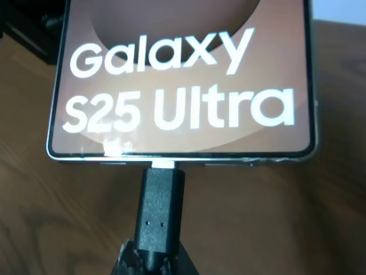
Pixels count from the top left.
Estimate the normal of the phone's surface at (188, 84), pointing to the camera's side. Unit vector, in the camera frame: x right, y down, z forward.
[-0.15, -0.23, -0.96]
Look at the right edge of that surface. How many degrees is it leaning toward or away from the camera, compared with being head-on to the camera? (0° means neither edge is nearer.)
toward by 8 deg
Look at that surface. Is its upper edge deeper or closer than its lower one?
deeper
